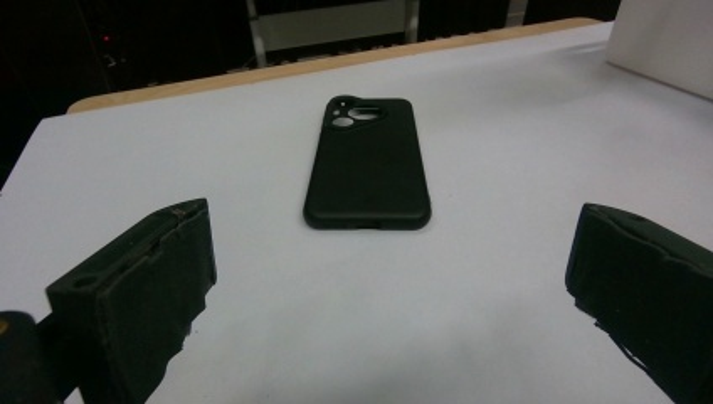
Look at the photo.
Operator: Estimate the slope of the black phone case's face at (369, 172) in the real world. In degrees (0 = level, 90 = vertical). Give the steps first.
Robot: Normal (right, down, forward): x=-0.02, y=-0.76, z=-0.65
Up: x=-0.03, y=-0.76, z=-0.65
Result: 1 deg
